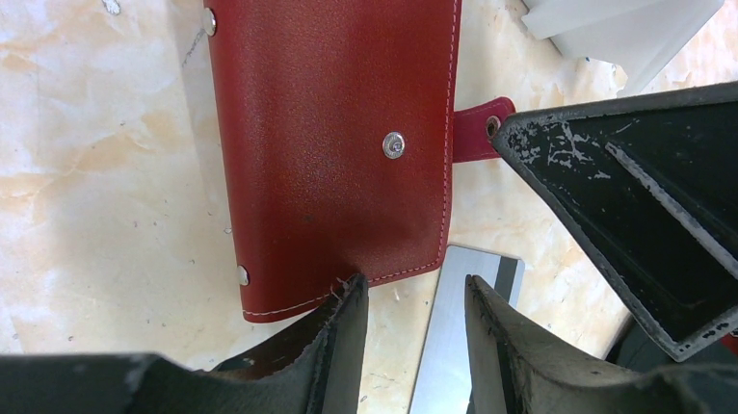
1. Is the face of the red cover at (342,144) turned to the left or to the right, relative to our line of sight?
right
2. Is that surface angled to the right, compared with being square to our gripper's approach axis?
yes
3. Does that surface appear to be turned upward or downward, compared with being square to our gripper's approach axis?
up
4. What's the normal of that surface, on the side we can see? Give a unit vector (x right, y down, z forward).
[0.44, 0.22, -0.87]
